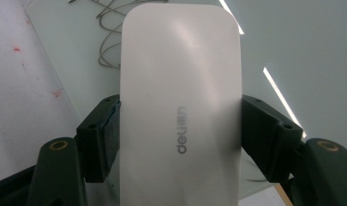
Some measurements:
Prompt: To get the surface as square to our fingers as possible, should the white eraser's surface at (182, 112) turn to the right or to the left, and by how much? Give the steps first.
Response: Normal (right, down, forward): (0.06, -0.05, -1.00)
Fingers: (-0.05, -0.29, 0.95)
Result: turn it 1° to the left

